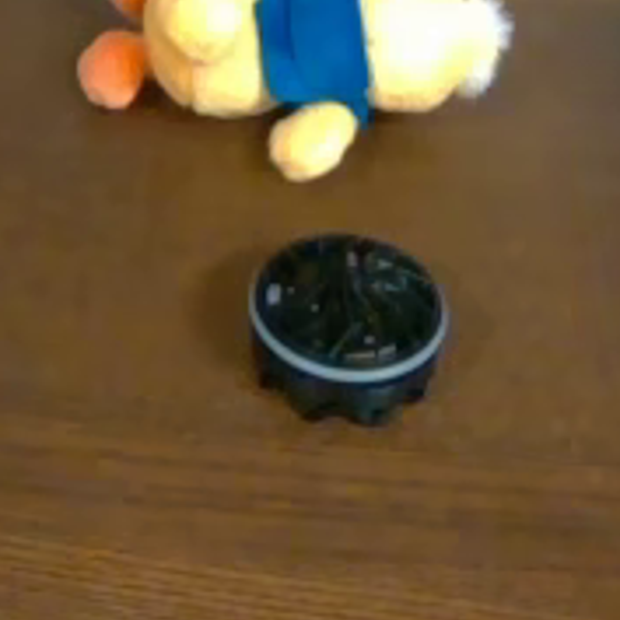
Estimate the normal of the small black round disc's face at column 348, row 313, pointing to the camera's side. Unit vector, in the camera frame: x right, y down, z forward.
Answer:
[0.03, -0.65, -0.76]
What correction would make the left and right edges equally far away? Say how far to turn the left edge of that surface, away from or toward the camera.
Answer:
Turn it away from the camera by 4°
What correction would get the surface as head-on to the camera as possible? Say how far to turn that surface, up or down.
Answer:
Turn it down by 40°
